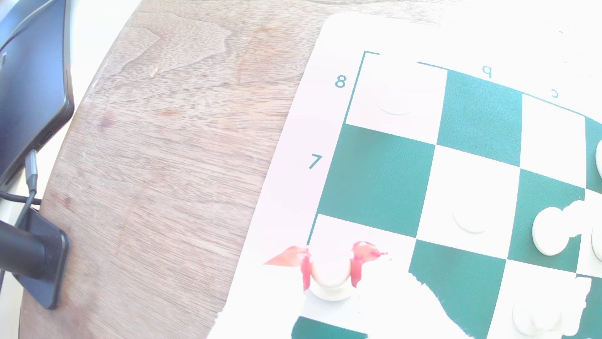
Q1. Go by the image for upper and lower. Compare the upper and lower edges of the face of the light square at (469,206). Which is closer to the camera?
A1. The lower edge.

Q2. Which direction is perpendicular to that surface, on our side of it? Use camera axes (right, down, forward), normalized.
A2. (-0.16, -0.34, -0.93)

